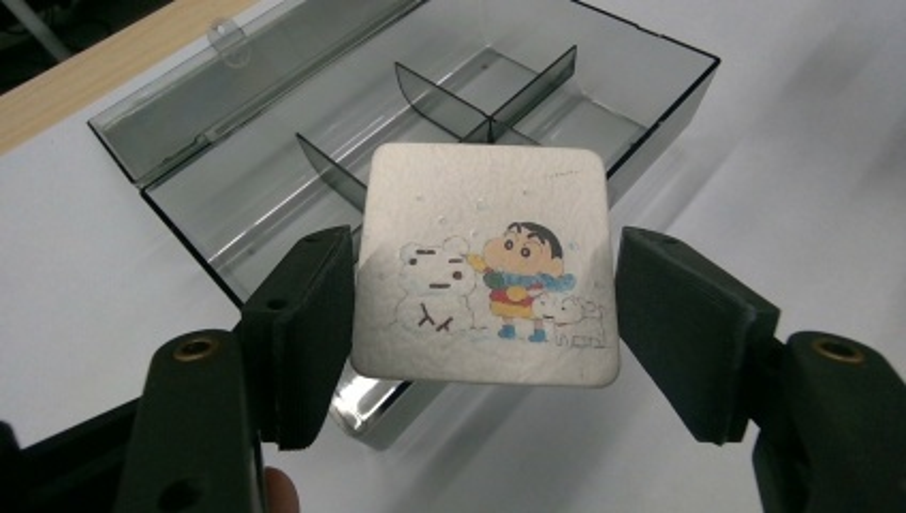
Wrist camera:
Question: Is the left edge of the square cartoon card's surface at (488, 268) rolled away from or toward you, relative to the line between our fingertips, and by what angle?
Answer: Away by 1°

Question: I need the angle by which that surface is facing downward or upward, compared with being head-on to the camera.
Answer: Up by 19°

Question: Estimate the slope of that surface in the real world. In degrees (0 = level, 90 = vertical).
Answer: 11°

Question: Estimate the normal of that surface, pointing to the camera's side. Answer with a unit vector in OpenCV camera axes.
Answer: (-0.02, -0.36, -0.93)

